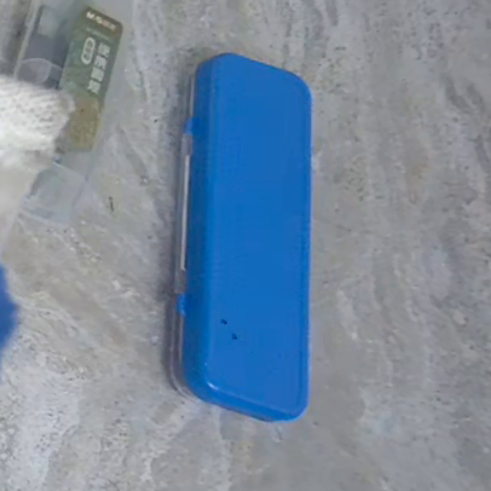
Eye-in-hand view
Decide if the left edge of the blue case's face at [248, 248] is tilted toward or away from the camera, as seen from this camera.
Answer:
toward the camera
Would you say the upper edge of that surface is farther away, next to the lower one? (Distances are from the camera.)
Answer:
yes
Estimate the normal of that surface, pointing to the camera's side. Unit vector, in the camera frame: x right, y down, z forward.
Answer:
x=0.72, y=-0.22, z=-0.66
